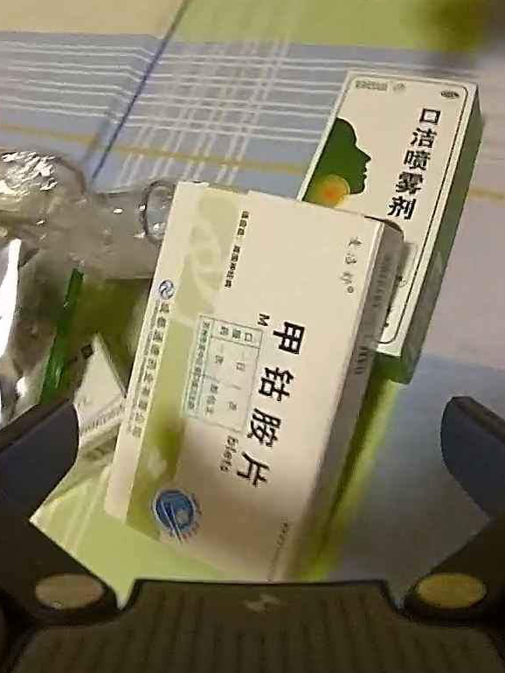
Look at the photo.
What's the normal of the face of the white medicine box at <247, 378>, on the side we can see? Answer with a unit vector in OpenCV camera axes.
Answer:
x=-0.43, y=0.02, z=-0.90
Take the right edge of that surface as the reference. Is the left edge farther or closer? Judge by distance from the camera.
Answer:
Farther.
